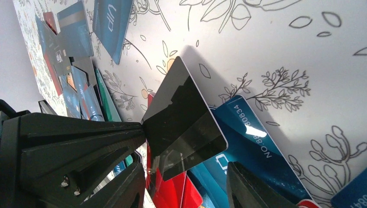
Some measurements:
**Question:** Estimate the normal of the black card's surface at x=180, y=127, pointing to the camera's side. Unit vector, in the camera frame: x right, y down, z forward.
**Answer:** [-0.77, 0.17, -0.61]

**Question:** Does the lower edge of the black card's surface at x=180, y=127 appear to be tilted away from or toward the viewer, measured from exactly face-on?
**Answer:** Away from the viewer

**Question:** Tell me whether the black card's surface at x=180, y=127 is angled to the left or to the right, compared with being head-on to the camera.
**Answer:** To the left

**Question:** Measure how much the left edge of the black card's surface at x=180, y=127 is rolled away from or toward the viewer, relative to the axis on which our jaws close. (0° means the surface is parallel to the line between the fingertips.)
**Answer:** 48 degrees away from the viewer

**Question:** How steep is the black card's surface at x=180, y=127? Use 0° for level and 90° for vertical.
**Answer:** 7 degrees

